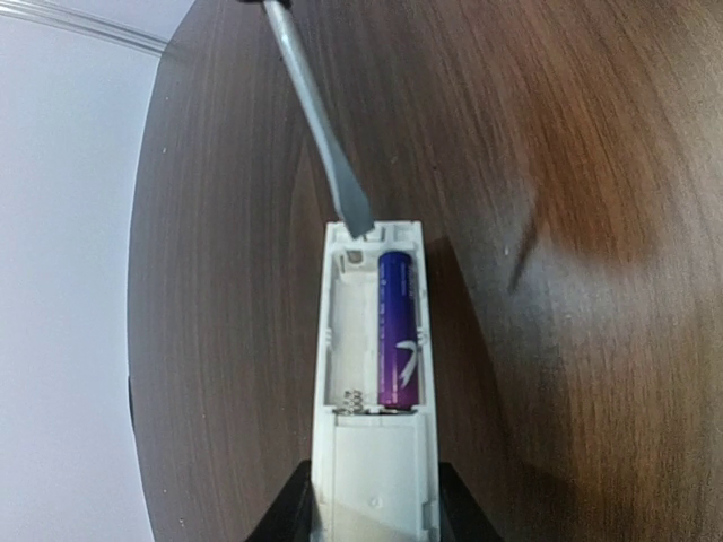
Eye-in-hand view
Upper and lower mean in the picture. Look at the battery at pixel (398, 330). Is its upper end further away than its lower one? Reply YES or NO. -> YES
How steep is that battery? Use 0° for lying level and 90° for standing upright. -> 17 deg
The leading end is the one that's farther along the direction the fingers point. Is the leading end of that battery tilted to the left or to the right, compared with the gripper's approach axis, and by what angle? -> Left by 1 deg
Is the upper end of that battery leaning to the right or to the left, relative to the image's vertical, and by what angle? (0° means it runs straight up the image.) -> Left by 2 deg
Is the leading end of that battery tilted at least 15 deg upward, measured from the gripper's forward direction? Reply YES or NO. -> YES
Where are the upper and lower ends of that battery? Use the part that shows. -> (395, 252) and (400, 409)
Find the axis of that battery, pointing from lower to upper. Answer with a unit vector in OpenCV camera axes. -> [0.01, -0.86, 0.51]
